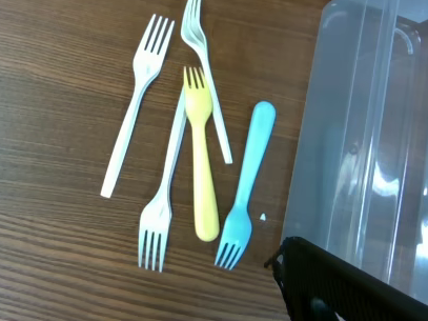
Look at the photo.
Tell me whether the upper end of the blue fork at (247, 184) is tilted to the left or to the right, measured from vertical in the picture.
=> right
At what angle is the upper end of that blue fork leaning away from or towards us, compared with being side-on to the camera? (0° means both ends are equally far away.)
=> away by 8°
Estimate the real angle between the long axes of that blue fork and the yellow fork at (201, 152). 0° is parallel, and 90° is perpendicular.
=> 19°
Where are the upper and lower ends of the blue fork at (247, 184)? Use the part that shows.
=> (266, 101) and (227, 269)
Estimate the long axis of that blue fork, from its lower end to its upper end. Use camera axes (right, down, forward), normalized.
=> (0.24, -0.96, 0.17)
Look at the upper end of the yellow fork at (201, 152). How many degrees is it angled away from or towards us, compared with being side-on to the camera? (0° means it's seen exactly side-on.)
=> away by 4°
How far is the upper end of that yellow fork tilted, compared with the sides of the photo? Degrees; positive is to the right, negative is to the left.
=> -4
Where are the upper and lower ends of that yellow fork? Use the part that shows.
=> (194, 66) and (207, 241)
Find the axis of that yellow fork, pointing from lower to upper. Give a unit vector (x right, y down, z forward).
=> (-0.06, -1.00, 0.04)
